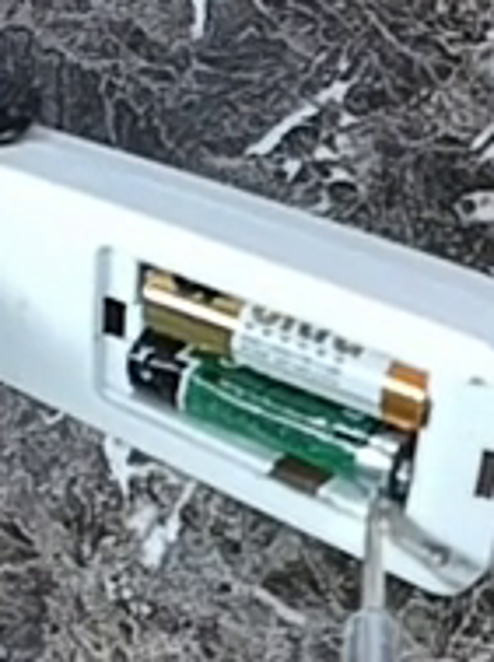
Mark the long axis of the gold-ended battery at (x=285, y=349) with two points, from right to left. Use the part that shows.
(x=432, y=405) and (x=137, y=293)

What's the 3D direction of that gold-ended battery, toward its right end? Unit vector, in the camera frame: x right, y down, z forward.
x=0.80, y=0.30, z=-0.51

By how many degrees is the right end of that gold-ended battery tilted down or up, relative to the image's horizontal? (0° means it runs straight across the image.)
Down by 21°.

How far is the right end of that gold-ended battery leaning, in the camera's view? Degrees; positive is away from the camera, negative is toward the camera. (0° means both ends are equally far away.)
-29

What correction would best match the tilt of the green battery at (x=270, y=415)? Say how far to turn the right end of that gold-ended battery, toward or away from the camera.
Turn it away from the camera by 2°.

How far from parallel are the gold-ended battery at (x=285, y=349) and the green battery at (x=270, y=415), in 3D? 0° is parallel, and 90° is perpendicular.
2°.

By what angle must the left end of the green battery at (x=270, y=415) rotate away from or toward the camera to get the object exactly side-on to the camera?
Turn it toward the camera by 26°.

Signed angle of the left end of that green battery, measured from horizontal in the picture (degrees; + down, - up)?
-22

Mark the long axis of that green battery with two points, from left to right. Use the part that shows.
(x=127, y=357) and (x=414, y=473)

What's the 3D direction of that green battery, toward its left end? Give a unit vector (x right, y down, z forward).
x=-0.82, y=-0.31, z=0.48

